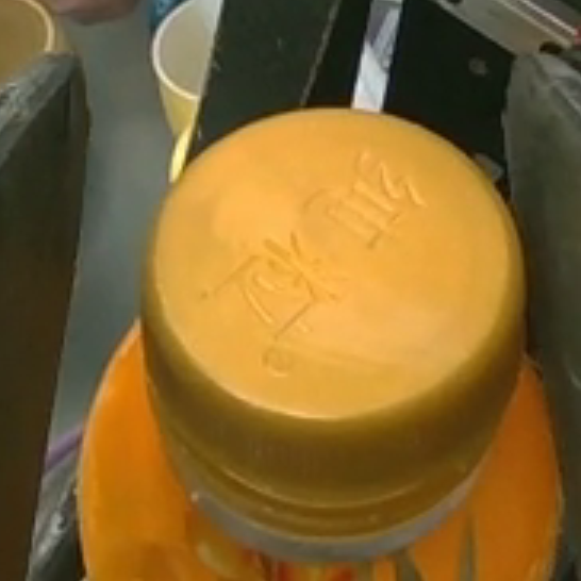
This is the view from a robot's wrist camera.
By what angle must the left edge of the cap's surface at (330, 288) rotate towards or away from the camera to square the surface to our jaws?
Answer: Turn it towards the camera by 1°.
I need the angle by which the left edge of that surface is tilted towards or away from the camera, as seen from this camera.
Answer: Away from the camera by 1°.
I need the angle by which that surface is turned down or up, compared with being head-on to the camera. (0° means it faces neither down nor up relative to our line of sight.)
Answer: Up by 29°.
